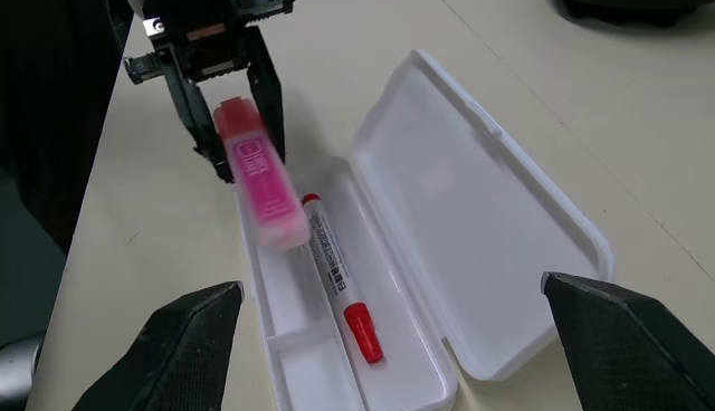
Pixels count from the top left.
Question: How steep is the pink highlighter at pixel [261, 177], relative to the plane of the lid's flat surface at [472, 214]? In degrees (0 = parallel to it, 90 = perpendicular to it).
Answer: 12 degrees

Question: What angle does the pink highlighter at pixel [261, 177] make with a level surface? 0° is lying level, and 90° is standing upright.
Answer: 10 degrees

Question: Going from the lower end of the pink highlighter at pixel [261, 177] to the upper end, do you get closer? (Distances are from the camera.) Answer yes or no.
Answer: no

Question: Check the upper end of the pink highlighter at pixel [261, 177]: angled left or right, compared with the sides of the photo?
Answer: left

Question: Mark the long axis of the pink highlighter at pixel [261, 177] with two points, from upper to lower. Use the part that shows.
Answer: [226, 101] and [295, 247]

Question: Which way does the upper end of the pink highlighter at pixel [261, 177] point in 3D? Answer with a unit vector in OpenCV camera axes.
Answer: (-0.43, -0.73, 0.53)

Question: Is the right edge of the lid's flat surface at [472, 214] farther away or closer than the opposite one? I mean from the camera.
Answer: closer

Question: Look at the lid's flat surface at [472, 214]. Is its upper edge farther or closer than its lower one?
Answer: farther

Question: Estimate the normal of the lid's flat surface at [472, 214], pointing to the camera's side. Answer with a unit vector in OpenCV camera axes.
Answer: (-0.84, -0.16, -0.51)

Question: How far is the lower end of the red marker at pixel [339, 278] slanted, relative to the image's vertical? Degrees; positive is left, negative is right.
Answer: -23

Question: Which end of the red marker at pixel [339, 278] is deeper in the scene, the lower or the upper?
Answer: upper

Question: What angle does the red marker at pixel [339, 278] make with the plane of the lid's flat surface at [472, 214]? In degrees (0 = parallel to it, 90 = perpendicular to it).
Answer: 3 degrees

